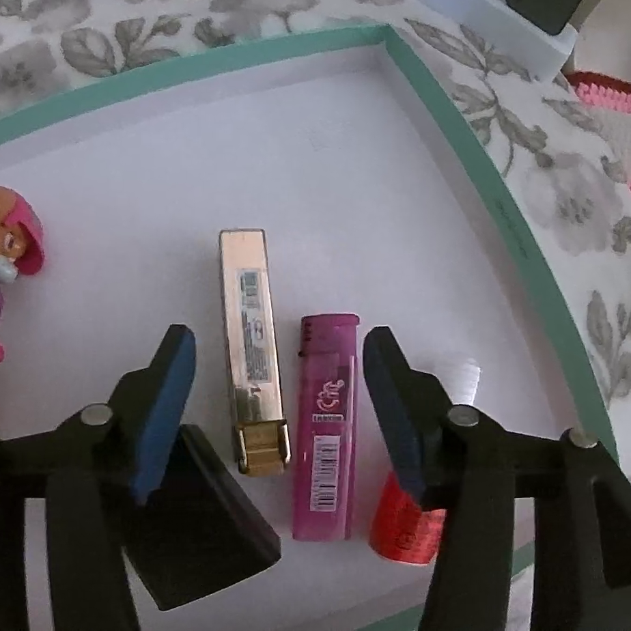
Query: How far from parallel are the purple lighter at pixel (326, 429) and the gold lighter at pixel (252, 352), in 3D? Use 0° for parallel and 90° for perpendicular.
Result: 8 deg.
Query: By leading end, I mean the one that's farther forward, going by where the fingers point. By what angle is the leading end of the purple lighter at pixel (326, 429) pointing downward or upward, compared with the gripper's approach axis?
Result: Upward by 51 deg.
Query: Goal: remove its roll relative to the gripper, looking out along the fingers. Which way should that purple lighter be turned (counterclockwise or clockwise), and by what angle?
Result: Turn it counterclockwise by 3 deg.
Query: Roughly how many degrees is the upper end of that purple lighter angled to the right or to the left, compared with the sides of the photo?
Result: To the right by 2 deg.
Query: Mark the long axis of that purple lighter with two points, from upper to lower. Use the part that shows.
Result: (327, 314) and (321, 542)
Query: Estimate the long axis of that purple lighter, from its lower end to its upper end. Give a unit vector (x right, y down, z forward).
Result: x=0.01, y=-0.98, z=0.21
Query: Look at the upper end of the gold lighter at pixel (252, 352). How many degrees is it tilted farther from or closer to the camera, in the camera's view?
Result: Farther from the camera by 9 deg.
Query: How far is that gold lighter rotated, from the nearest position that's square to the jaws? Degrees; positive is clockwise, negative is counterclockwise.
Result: -8
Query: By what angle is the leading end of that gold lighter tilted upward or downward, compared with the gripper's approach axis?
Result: Upward by 50 deg.
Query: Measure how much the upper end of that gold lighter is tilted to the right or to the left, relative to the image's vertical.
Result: To the left by 5 deg.
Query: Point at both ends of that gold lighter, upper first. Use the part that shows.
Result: (241, 228) and (265, 475)
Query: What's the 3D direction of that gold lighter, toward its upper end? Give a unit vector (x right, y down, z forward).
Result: x=-0.13, y=-0.97, z=0.21
